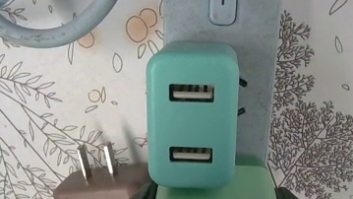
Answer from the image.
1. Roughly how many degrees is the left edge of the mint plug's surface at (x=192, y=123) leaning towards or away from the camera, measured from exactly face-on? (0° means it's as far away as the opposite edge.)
4 deg away
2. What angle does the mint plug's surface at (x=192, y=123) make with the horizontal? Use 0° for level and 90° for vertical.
3 deg
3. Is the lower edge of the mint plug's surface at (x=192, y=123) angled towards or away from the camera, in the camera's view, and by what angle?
16 deg away
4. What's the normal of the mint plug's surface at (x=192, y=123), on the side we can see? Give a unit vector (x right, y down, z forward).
[-0.10, 0.21, -0.97]
